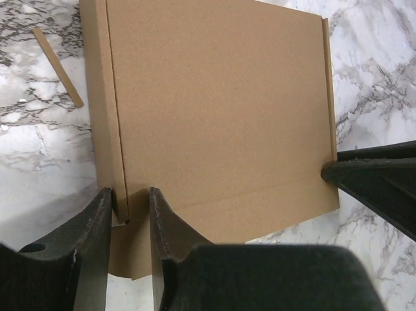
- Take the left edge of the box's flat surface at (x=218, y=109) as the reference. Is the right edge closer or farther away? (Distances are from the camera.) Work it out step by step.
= Normal (right, down, forward): [0.65, -0.01, -0.76]
Result: Farther away.
